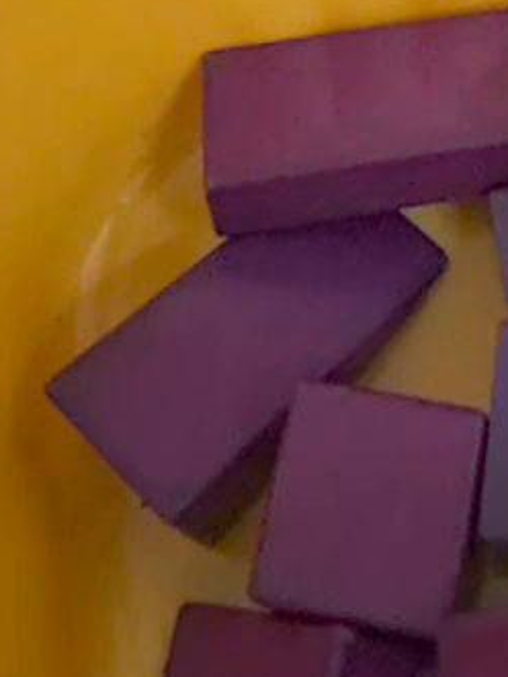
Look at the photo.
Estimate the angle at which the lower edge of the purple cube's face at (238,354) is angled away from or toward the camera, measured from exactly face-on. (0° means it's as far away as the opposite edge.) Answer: 29° toward the camera
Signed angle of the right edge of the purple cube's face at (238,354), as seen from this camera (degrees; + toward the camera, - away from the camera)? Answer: -4
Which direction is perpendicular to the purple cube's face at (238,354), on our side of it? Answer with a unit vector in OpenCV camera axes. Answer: [0.07, -0.49, -0.87]
